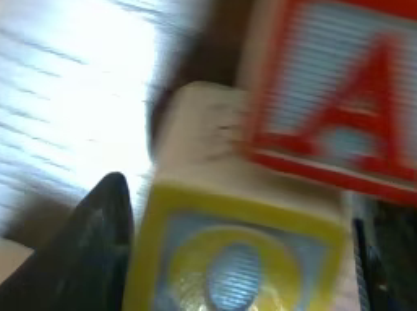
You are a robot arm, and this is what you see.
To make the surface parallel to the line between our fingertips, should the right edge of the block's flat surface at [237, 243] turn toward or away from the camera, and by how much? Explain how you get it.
Normal (right, down, forward): [-0.10, 0.50, -0.86]
Line between the fingertips: [1.00, 0.01, -0.04]
Result: Turn it away from the camera by 4 deg
